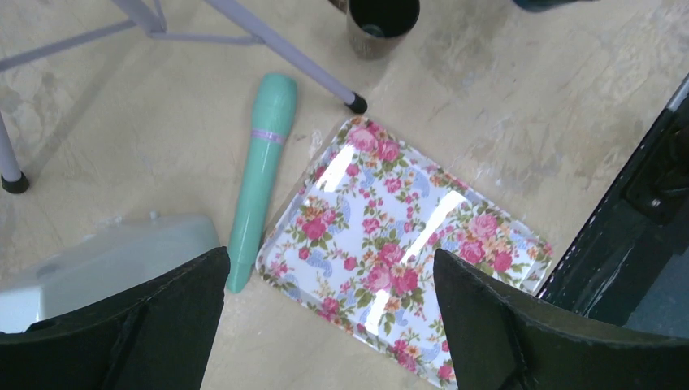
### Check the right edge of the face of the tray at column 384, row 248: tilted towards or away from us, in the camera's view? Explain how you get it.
Normal (right, down, forward): [0.08, 0.01, -1.00]
Result: Away from us

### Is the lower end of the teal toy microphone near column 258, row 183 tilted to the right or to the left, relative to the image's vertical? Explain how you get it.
Ends: lower column 234, row 292; upper column 282, row 74
Result: To the left

